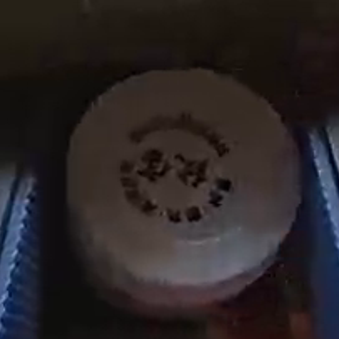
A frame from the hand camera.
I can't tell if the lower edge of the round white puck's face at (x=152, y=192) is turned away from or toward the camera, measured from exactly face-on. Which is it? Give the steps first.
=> Normal (right, down, forward): (0.02, -0.32, -0.95)
Result: toward
